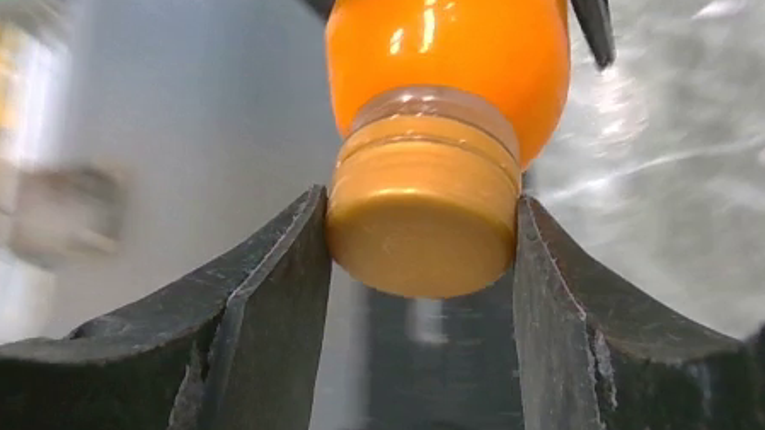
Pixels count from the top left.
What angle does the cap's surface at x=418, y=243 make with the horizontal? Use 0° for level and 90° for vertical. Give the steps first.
Normal (right, down, forward): (-0.13, 0.73, -0.67)
Up: (-0.53, -0.13, -0.84)
Result: 58 deg
